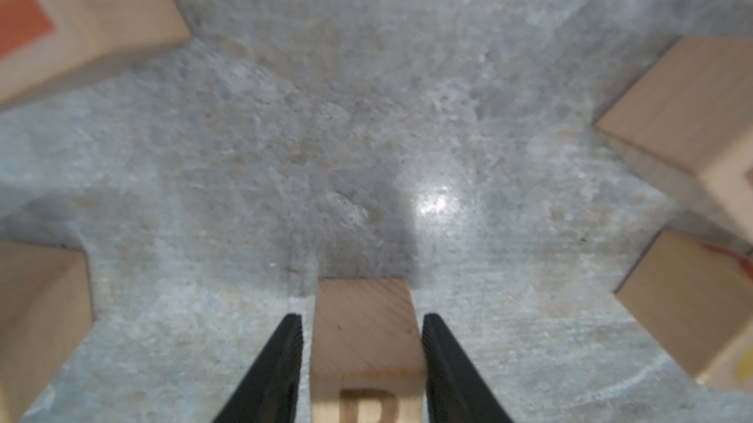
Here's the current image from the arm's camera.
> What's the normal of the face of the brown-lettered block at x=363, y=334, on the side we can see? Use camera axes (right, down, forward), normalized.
[0.09, -0.85, -0.52]
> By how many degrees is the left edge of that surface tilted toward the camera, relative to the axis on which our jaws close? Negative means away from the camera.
4
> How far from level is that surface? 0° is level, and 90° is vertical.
88 degrees
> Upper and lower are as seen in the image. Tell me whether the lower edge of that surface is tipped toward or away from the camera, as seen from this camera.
toward the camera
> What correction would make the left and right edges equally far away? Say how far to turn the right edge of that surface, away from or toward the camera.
turn it toward the camera by 5 degrees
